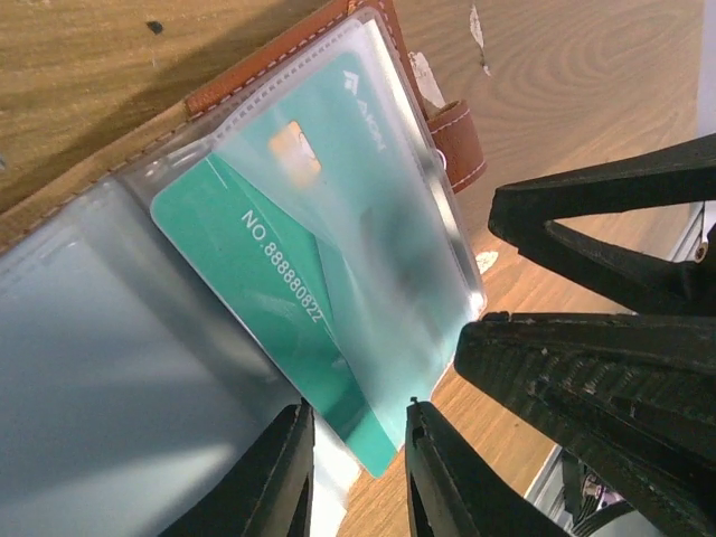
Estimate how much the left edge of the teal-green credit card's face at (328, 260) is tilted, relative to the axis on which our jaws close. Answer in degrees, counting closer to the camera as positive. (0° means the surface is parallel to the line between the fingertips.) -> 44
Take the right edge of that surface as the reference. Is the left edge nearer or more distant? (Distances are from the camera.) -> nearer
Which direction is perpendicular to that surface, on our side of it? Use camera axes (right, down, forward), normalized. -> (0.70, 0.12, -0.71)
